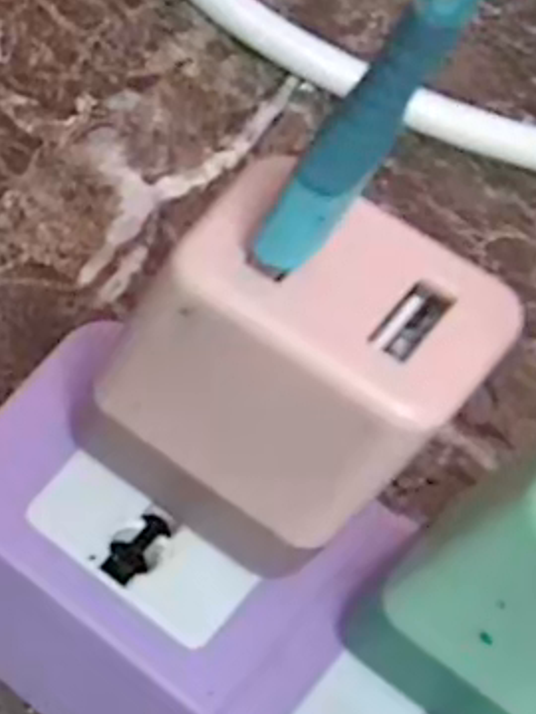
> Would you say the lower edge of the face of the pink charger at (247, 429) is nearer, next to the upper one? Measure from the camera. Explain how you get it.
Normal (right, down, forward): [-0.44, 0.63, -0.64]
Result: No.
